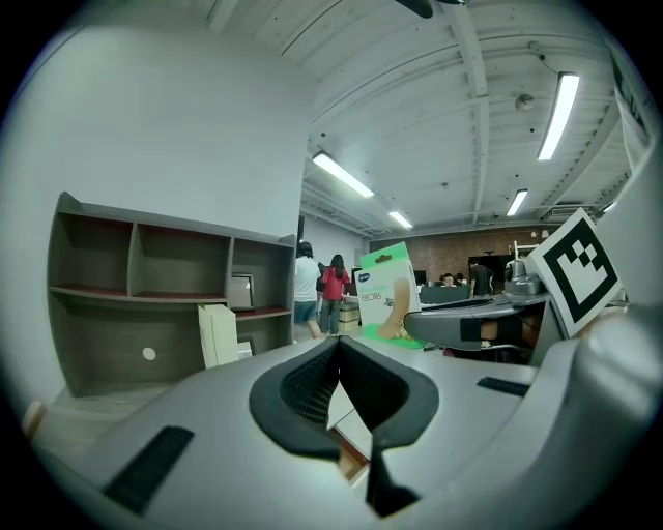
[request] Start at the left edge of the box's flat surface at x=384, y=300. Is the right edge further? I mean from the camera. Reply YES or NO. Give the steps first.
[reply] Normal (right, down, forward): x=-0.59, y=-0.18, z=-0.79
Result: NO
